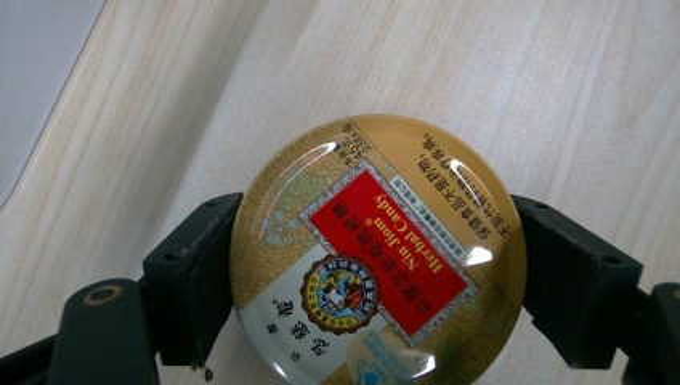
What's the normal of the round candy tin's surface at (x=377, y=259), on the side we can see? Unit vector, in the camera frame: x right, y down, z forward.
x=0.00, y=-0.08, z=-1.00
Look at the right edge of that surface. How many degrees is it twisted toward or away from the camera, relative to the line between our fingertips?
0 degrees
